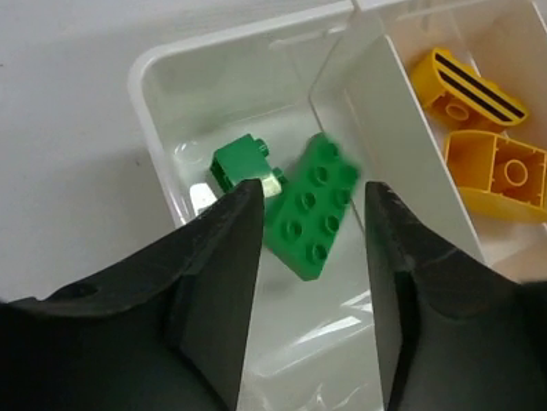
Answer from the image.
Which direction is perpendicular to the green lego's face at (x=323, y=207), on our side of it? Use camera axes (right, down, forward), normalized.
x=0.44, y=-0.13, z=-0.89
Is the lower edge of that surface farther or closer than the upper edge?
closer
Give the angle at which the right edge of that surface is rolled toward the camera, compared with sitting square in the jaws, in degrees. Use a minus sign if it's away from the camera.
-34
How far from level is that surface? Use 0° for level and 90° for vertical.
16°
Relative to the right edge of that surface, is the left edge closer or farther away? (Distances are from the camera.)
closer
